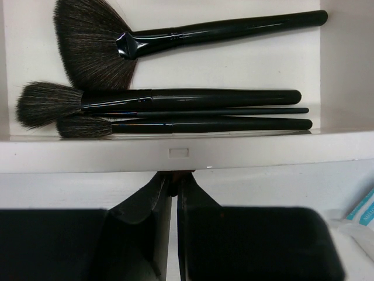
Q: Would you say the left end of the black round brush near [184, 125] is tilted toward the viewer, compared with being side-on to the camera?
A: yep
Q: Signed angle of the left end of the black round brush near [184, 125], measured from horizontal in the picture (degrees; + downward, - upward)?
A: 2
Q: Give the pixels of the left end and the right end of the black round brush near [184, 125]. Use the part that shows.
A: [56, 129] and [312, 122]
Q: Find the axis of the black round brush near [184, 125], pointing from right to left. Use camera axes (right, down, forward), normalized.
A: x=-0.99, y=0.04, z=-0.13
